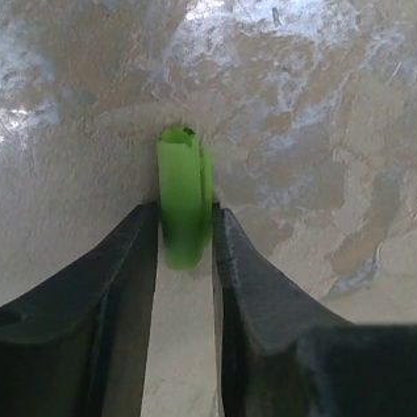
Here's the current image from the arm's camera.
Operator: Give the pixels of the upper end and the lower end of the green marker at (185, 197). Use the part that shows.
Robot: (183, 127) and (187, 269)
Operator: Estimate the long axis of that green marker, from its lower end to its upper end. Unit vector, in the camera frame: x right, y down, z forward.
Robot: [-0.01, -0.84, -0.54]
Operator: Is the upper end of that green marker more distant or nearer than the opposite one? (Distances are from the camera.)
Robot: nearer
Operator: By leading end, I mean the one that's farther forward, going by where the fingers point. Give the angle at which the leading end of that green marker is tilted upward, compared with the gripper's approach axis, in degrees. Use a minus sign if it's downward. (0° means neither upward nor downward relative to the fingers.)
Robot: 66
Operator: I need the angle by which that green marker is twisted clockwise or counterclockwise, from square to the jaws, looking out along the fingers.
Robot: counterclockwise by 1 degree
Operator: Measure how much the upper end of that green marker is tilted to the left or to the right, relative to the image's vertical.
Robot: to the left by 2 degrees
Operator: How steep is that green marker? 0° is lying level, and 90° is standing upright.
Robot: 4 degrees
